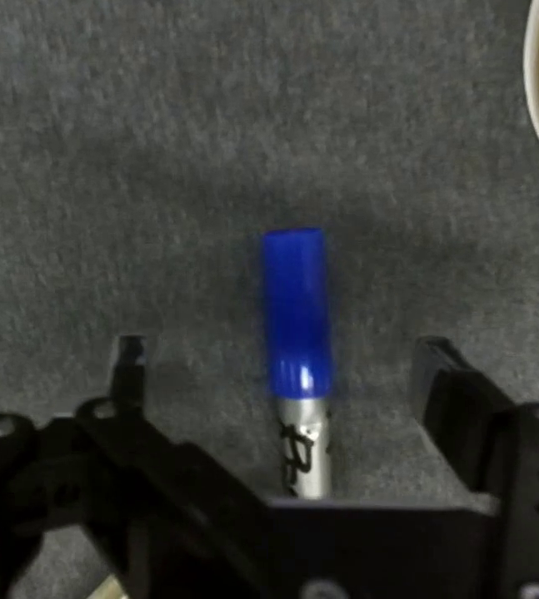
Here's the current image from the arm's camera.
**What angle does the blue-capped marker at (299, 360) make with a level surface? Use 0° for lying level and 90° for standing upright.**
1°

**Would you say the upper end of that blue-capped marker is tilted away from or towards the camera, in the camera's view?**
Towards the camera

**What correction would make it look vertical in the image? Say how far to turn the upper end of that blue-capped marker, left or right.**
Turn it 4° right

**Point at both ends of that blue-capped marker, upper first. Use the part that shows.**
(289, 229) and (310, 497)

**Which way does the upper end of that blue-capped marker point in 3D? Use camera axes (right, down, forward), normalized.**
(-0.08, -0.97, -0.24)

